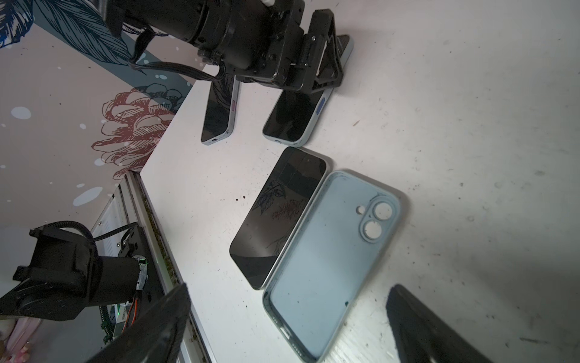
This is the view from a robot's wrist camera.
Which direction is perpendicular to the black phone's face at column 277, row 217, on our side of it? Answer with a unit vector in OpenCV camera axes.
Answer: [-0.53, -0.31, -0.79]
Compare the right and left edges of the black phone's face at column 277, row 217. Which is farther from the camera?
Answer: left
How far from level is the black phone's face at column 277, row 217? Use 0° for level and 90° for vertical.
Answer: 1°
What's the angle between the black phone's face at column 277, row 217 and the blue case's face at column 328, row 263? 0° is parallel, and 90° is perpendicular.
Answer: 2°
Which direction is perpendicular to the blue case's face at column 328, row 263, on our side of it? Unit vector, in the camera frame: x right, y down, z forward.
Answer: [-0.51, -0.32, -0.80]
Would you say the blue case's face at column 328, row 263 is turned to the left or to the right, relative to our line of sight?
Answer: left
